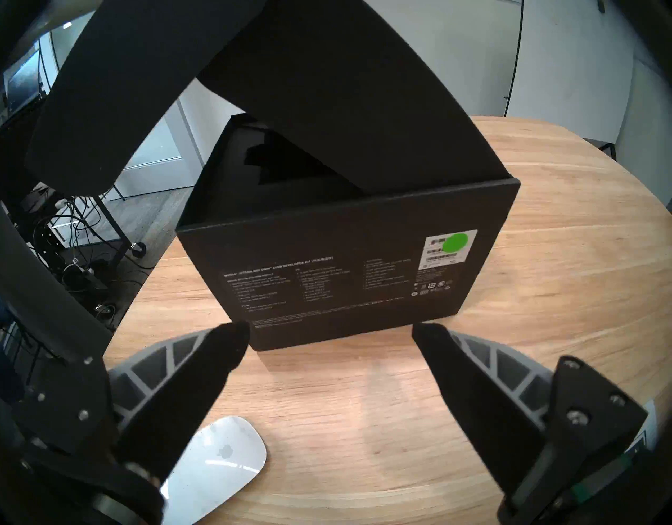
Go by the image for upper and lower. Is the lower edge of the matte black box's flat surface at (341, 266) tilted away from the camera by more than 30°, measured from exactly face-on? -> Yes.
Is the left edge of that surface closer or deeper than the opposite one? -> Closer.
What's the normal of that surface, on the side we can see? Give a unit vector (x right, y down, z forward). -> (0.17, 0.72, -0.67)
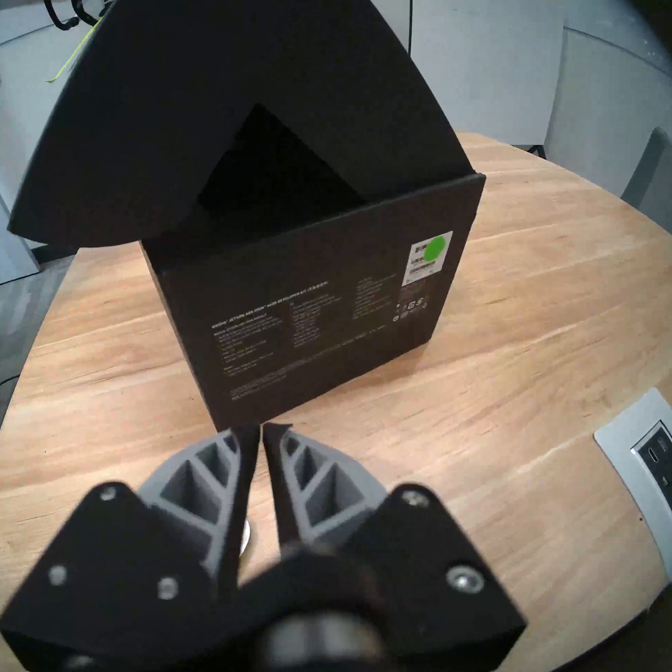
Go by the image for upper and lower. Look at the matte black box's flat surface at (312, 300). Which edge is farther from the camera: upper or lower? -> The lower edge.
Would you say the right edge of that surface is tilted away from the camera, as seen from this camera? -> Yes.
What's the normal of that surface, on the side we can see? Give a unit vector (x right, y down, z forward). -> (0.56, 0.63, -0.54)
